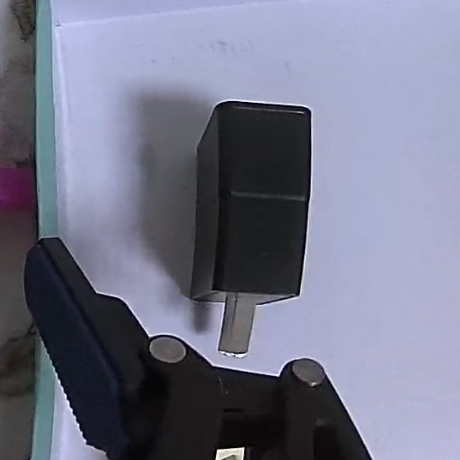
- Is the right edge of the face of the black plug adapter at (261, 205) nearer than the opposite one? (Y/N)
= N
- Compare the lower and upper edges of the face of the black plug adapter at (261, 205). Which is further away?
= Upper.
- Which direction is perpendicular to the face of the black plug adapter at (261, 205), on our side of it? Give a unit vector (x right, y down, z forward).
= x=0.20, y=-0.13, z=-0.97
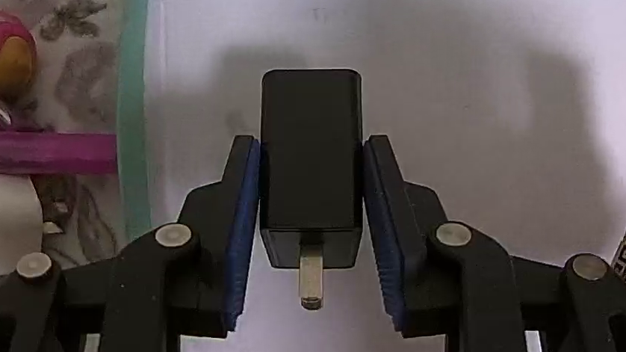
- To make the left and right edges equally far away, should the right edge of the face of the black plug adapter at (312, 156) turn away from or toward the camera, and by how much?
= Turn it away from the camera by 3 degrees.
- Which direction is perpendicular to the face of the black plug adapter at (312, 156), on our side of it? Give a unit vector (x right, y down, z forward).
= x=-0.04, y=-0.36, z=-0.93
